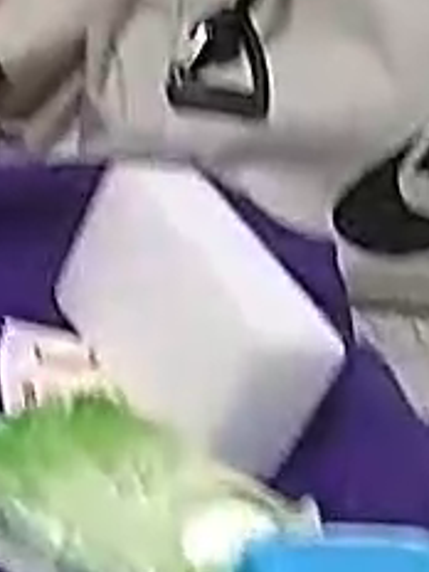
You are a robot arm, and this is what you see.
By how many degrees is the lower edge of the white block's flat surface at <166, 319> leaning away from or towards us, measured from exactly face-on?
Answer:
towards by 4°
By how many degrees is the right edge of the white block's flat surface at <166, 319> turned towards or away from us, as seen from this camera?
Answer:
towards by 50°
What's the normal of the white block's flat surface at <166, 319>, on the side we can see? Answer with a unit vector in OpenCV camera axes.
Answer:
(-0.75, -0.06, -0.66)
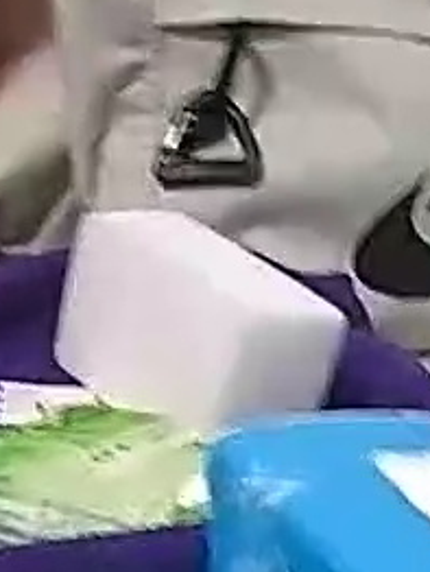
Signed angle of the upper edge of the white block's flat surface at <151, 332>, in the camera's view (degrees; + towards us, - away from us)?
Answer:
0
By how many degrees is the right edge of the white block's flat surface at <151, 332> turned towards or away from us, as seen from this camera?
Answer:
towards by 57°
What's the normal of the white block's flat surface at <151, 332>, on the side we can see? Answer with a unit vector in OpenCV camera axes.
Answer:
(-0.82, -0.03, -0.58)
